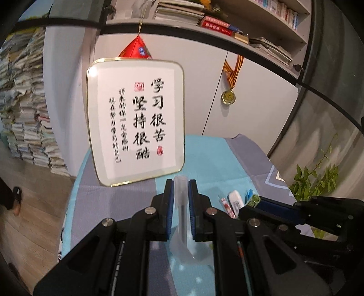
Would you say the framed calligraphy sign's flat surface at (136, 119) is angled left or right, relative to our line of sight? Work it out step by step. Normal (right, down, forward): [0.48, 0.24, -0.84]
Result: right
